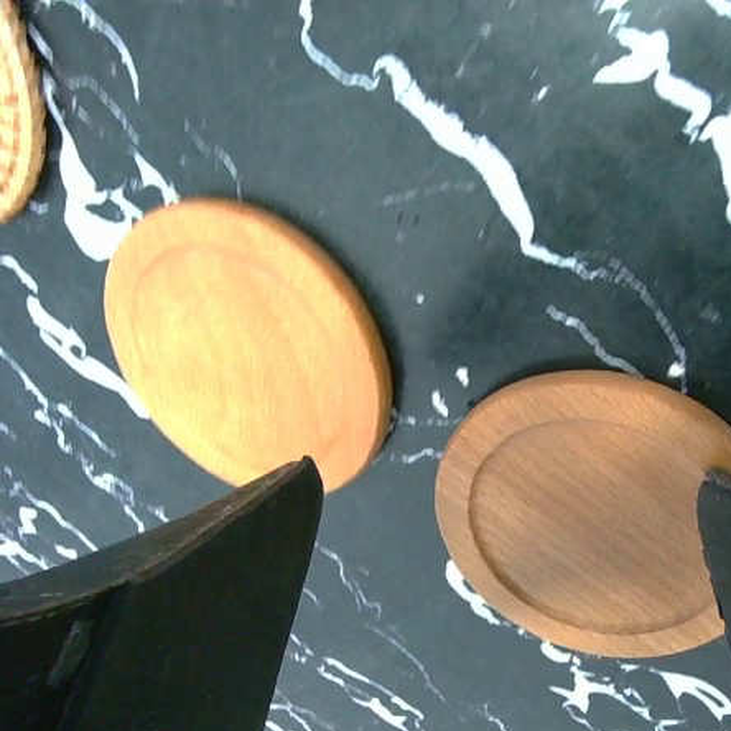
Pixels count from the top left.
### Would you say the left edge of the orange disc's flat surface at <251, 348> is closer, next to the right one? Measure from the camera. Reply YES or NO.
NO

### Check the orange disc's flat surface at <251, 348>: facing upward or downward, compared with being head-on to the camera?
Down

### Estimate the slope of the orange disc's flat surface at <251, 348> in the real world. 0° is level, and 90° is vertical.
0°

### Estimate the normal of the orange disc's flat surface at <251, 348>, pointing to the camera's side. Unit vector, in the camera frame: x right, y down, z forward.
x=-0.48, y=0.43, z=-0.76

